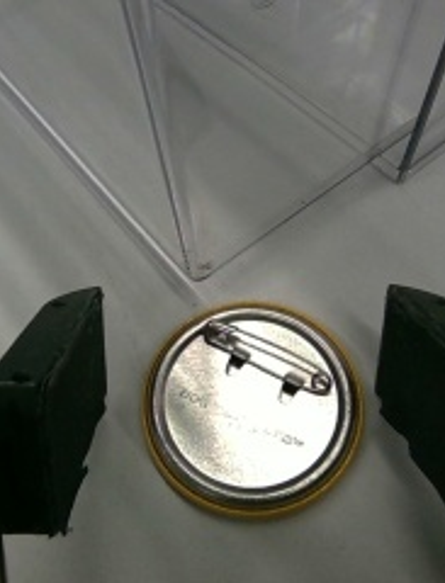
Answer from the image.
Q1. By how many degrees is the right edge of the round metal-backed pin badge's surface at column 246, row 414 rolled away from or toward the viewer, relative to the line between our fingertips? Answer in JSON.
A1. {"direction": "toward", "degrees": 7}

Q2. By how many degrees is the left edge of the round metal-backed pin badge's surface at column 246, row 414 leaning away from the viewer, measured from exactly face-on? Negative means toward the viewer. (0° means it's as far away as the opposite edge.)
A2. 2

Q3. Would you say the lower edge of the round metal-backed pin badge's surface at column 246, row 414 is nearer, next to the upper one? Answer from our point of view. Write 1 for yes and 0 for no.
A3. 1

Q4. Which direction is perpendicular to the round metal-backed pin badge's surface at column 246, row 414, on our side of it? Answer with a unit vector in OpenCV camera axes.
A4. x=-0.08, y=-0.48, z=-0.88

